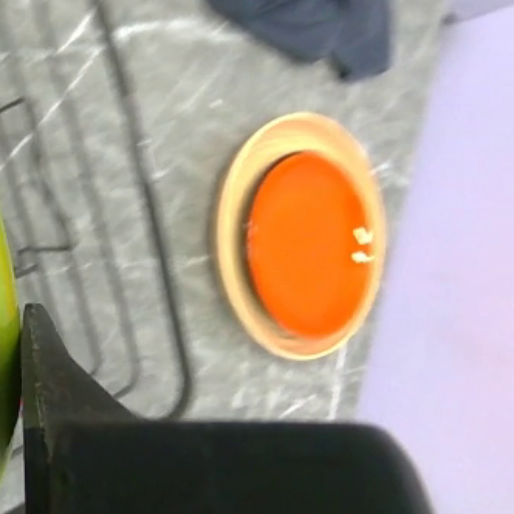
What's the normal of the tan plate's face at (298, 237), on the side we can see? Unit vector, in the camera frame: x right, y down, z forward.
[0.69, -0.01, -0.72]
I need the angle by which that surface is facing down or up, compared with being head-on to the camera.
Up by 3°.
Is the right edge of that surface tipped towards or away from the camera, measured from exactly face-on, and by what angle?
Away from the camera by 47°.
